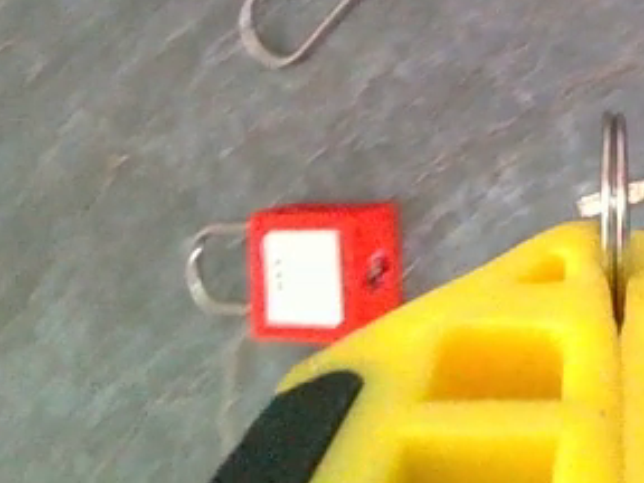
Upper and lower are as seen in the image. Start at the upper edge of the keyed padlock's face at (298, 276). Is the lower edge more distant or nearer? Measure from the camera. more distant
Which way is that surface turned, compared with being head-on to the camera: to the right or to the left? left
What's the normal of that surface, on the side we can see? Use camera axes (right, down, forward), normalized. (-0.70, 0.16, -0.69)
